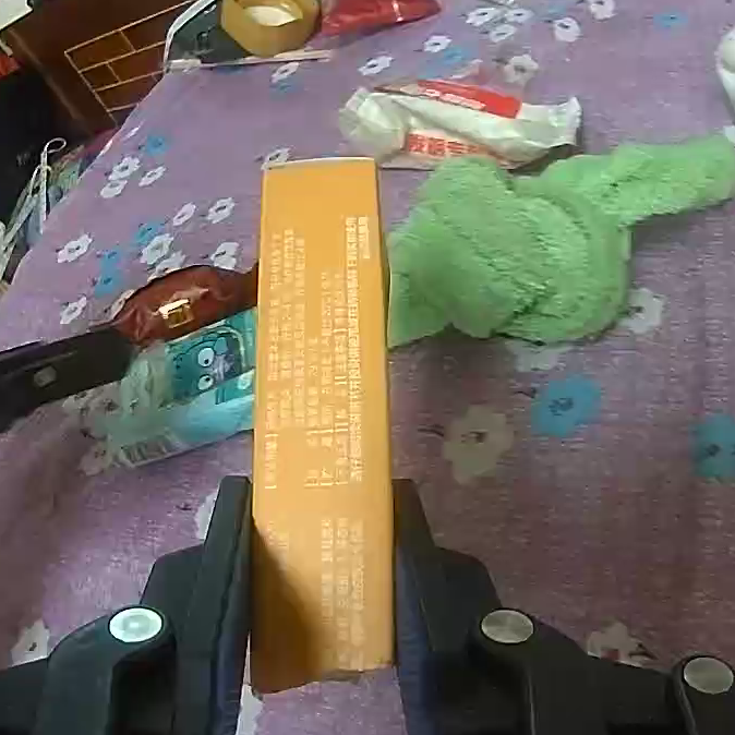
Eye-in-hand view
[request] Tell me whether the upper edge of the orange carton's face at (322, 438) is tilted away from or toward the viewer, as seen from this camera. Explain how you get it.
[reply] Normal (right, down, forward): [-0.08, -0.37, -0.93]
Result: Away.
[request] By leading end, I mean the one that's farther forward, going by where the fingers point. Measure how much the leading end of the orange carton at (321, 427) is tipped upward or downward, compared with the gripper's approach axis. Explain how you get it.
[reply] Ends: upper (322, 159); lower (318, 693)
Axis, lower to upper (right, down, forward): [-0.02, -0.93, 0.37]
Fingers: [-0.08, -0.32, 0.94]
Result: 49° up.
